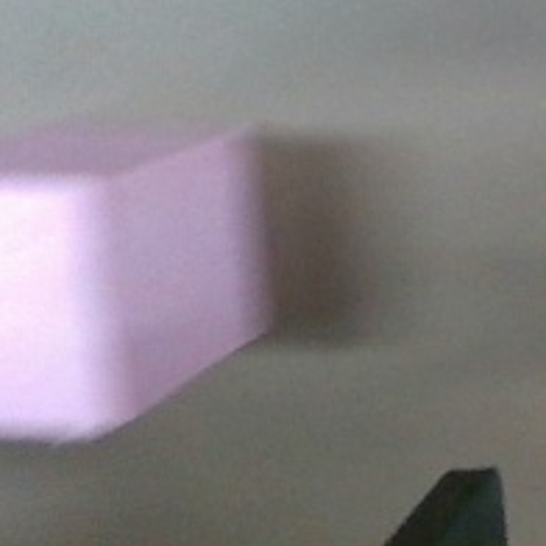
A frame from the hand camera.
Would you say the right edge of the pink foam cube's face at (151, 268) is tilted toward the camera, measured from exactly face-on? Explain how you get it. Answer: Normal (right, down, forward): x=0.85, y=0.11, z=-0.52
Result: No
